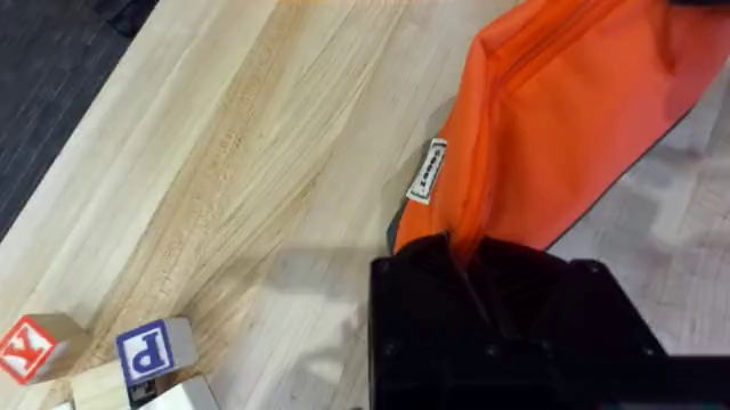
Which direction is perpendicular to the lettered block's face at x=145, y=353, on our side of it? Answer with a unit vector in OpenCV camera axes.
(-0.03, -0.24, -0.97)
